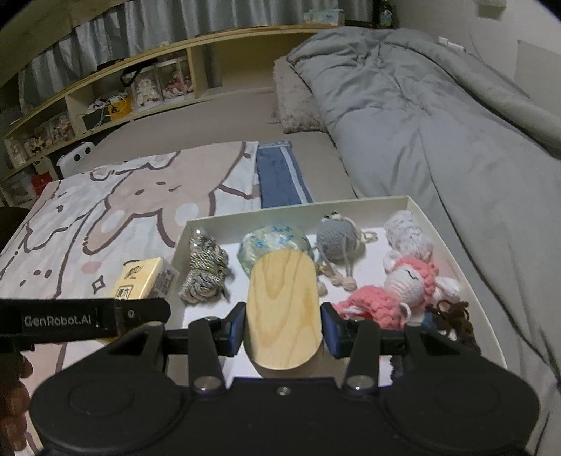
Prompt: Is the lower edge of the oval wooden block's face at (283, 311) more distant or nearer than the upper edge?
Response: nearer

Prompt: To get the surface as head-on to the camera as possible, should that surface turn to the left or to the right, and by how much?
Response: turn it 7 deg right

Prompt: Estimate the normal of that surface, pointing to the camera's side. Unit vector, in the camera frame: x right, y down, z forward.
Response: [-0.10, -0.77, -0.62]

